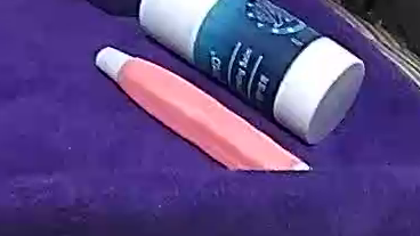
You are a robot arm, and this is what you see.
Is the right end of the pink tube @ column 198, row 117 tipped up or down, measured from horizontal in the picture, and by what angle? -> 32 degrees down.
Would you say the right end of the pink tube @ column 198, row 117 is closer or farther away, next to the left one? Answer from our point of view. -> Closer.
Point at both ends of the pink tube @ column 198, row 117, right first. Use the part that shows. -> column 297, row 184 and column 95, row 56
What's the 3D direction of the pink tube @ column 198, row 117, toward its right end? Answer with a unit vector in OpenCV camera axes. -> (0.79, 0.49, -0.37)
